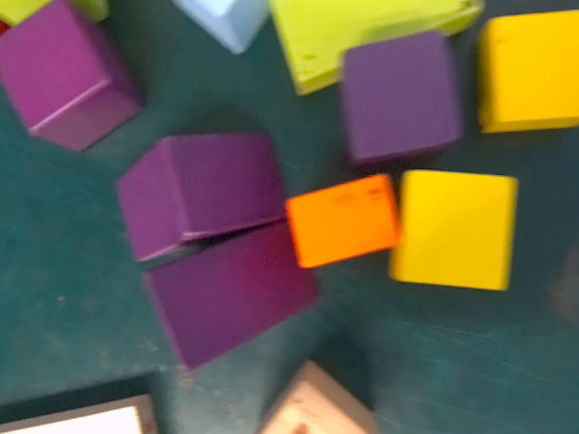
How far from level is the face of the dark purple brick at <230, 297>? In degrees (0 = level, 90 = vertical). 42°
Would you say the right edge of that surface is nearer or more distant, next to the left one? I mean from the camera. more distant
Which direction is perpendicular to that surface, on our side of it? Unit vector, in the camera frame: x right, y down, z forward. [0.57, -0.31, -0.76]
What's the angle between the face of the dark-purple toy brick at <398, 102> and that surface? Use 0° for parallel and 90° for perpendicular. 45°
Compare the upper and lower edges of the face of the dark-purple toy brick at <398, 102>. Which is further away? upper
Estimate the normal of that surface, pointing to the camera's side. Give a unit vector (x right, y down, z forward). [-0.12, -0.08, -0.99]
